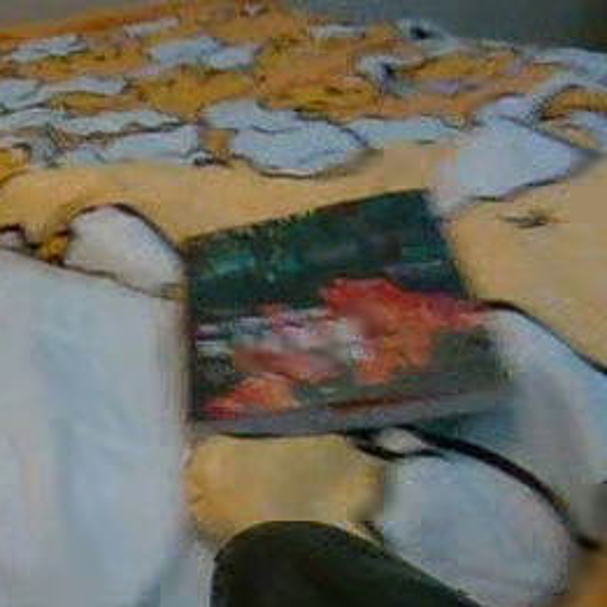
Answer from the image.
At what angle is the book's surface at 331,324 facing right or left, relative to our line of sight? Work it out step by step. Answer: Normal (right, down, forward): (-0.09, -0.84, -0.53)
Result: 7 degrees left
